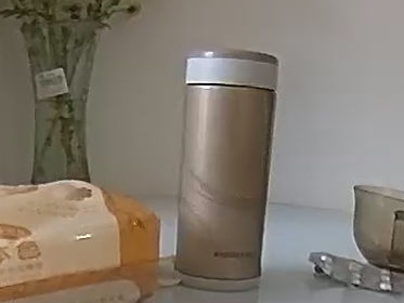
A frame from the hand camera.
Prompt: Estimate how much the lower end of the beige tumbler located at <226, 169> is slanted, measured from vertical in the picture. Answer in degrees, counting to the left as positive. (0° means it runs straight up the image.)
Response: 3

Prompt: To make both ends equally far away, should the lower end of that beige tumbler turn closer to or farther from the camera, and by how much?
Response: Turn it 4 degrees closer to the camera

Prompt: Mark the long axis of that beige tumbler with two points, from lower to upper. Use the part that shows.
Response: <219, 290> and <233, 50>

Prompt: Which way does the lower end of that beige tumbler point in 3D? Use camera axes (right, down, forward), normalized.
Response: [-0.05, 1.00, 0.05]

